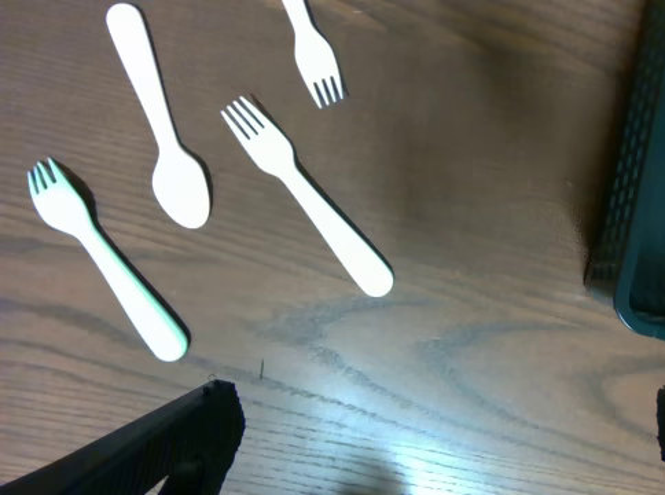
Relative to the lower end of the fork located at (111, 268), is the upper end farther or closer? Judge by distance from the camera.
Farther.
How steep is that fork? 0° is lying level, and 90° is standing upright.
1 degree.
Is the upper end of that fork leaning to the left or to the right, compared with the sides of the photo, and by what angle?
38 degrees to the left.
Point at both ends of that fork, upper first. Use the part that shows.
(29, 165) and (181, 356)
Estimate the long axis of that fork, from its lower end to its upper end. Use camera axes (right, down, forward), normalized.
x=-0.60, y=-0.79, z=0.13
